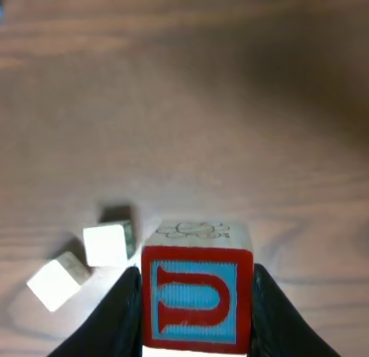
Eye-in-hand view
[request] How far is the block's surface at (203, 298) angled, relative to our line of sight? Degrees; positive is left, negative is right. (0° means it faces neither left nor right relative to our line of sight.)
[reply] 2
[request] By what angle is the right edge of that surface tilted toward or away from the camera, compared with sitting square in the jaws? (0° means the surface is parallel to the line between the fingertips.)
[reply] 4 degrees toward the camera
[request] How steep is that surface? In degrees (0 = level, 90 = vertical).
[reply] 1 degree
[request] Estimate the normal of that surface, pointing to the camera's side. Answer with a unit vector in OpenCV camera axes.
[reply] x=-0.09, y=0.03, z=-1.00
